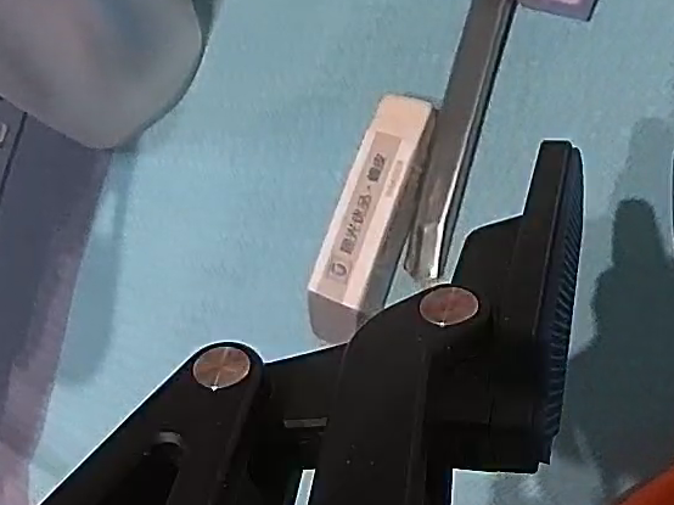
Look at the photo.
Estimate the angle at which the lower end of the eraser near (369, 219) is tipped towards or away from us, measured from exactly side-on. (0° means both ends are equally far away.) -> 6° towards
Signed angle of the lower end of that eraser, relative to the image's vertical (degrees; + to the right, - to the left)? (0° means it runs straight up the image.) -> -18
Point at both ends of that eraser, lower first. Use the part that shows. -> (331, 342) and (411, 96)
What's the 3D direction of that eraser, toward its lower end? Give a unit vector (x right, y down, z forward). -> [-0.33, 0.94, -0.05]
